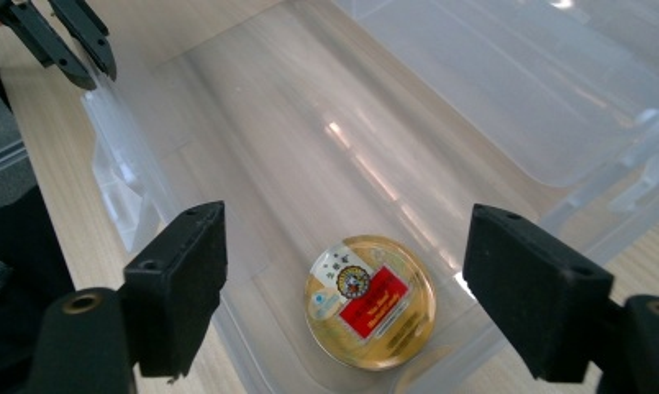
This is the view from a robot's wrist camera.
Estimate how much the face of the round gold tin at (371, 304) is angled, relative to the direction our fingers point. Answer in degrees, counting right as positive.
-10
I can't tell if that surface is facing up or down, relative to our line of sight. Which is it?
up
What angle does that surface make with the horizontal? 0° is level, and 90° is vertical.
1°
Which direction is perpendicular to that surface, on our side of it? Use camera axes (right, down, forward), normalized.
(-0.07, -0.45, -0.89)
